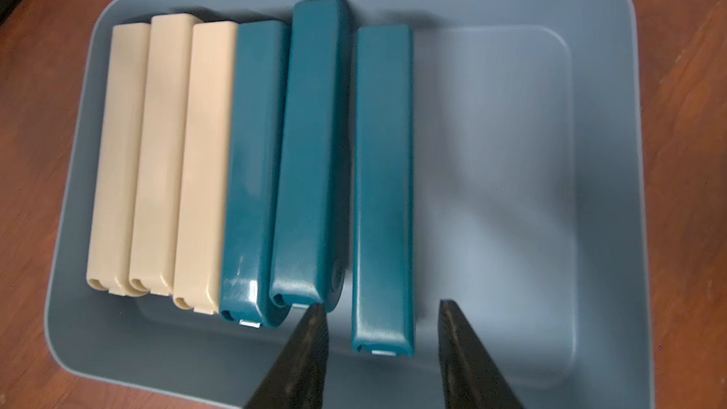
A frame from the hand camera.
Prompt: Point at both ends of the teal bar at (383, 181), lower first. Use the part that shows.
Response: (383, 355) and (383, 24)

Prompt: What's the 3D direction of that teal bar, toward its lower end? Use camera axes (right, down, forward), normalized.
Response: [0.00, 1.00, 0.03]

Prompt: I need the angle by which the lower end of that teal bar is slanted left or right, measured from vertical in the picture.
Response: 0 degrees

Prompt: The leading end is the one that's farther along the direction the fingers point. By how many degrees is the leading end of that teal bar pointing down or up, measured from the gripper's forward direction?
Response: up by 55 degrees

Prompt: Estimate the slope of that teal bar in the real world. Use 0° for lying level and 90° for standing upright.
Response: 0 degrees

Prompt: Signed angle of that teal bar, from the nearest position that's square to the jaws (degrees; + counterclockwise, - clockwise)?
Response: 1

